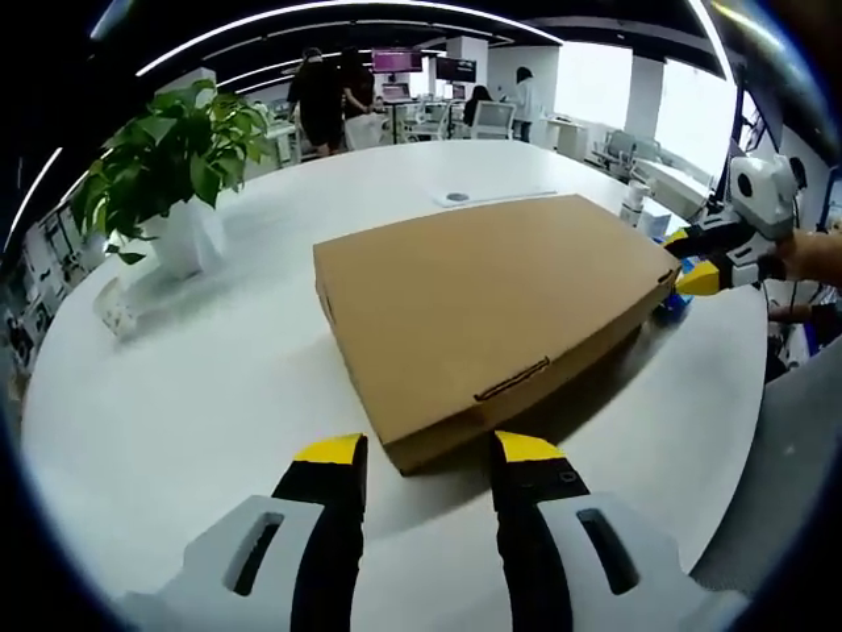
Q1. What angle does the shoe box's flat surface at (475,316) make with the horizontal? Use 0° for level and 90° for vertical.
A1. 1 degree

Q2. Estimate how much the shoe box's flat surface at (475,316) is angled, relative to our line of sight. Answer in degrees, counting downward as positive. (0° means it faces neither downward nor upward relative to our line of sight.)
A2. -44

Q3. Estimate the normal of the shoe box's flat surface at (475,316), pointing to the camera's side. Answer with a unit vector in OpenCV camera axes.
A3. (-0.04, -0.69, -0.72)

